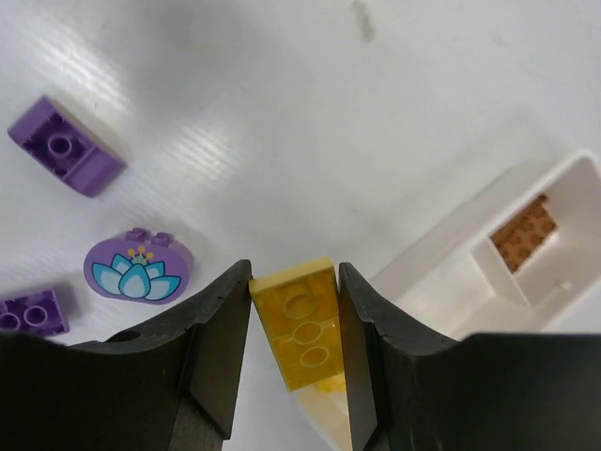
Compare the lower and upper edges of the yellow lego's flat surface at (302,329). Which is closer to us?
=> The upper edge.
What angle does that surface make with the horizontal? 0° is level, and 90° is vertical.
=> 24 degrees.
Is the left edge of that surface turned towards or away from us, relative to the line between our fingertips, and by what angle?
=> 12 degrees towards us.
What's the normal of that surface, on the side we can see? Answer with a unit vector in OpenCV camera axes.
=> x=0.18, y=0.51, z=-0.84
